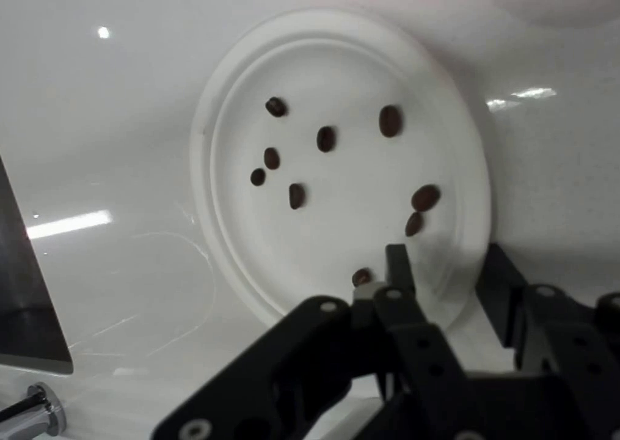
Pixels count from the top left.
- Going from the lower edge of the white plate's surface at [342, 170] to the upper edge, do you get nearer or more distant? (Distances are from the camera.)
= nearer
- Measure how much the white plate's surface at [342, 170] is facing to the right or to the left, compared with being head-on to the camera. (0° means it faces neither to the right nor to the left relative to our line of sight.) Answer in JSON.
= {"direction": "left", "degrees": 32}
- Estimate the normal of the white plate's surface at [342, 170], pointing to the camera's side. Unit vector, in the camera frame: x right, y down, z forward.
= [-0.57, 0.27, -0.77]
